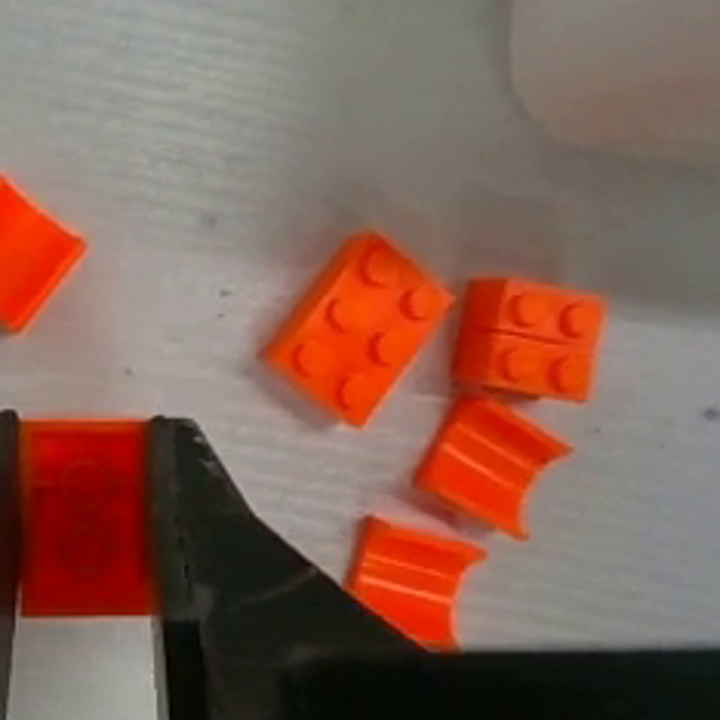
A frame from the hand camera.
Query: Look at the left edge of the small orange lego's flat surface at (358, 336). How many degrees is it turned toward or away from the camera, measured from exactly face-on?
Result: 21° toward
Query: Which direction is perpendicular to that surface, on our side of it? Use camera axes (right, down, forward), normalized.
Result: [0.35, 0.06, -0.93]
